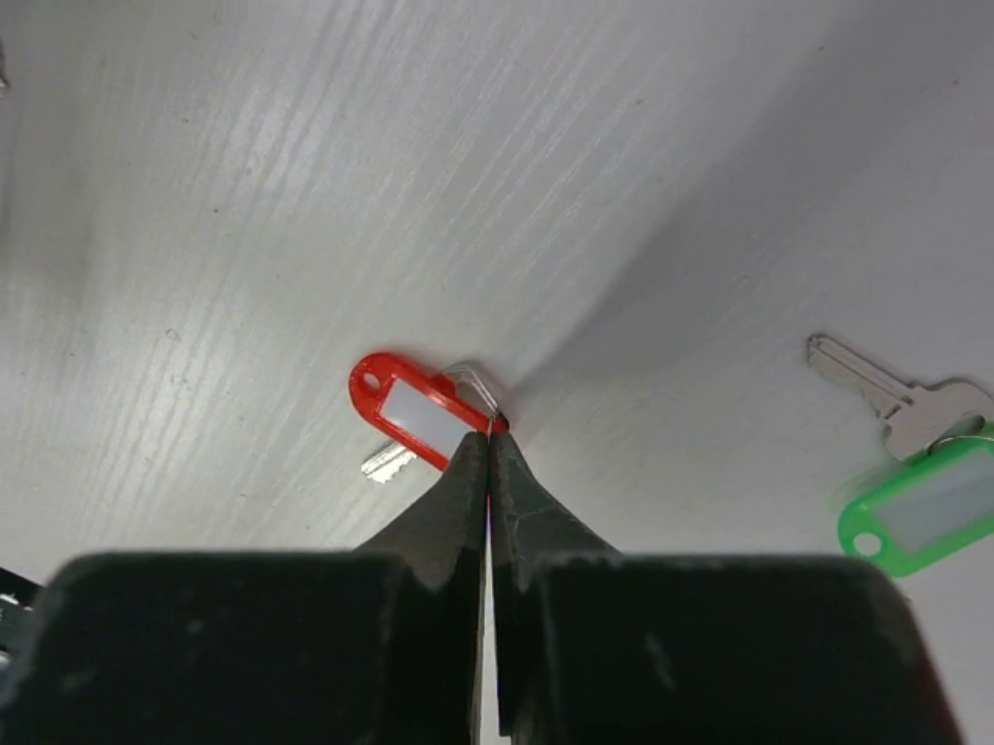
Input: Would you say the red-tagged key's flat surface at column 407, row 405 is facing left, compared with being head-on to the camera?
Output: yes
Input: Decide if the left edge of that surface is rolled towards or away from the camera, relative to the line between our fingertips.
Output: away
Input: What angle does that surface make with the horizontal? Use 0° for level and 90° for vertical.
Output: 10°
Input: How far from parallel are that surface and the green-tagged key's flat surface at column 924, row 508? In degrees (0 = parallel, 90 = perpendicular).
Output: 18°
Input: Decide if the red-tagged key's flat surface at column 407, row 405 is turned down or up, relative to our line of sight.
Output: down
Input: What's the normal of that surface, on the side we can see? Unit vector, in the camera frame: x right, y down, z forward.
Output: x=-0.24, y=0.39, z=-0.89
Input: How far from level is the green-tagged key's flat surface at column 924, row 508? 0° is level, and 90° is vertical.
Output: 29°
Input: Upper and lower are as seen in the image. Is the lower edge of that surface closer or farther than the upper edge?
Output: farther
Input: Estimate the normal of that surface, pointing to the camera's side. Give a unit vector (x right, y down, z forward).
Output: x=-0.39, y=0.11, z=-0.91
